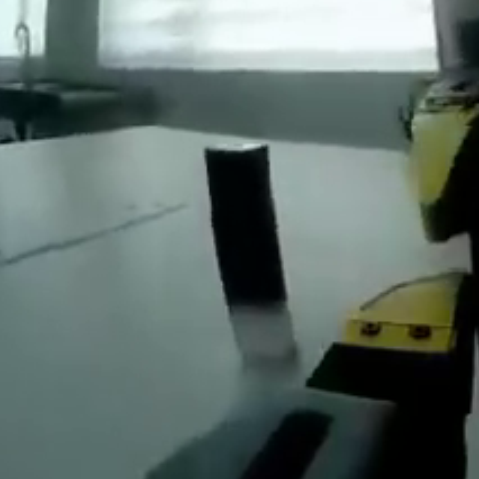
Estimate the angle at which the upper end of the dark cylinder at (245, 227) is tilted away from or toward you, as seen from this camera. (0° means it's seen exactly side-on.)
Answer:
Toward by 18 deg.
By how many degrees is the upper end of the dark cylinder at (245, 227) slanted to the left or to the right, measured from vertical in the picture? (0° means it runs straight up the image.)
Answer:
Left by 8 deg.
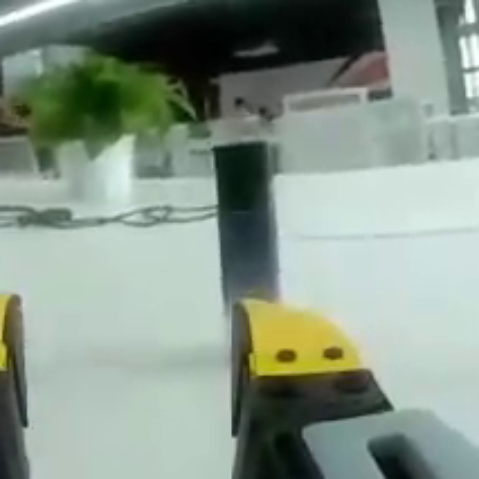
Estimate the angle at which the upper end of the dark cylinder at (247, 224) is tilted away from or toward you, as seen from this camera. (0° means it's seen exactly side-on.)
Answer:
Toward by 10 deg.
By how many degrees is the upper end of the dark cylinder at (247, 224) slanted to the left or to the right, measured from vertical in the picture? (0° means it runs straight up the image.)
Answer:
Left by 3 deg.
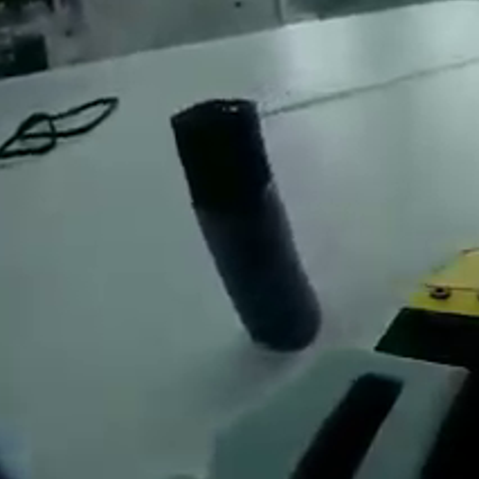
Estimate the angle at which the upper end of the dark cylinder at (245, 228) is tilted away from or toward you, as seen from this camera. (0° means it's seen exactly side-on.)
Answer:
Toward by 27 deg.
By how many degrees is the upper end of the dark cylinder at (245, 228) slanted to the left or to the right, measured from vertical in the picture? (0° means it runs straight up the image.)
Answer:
Left by 19 deg.
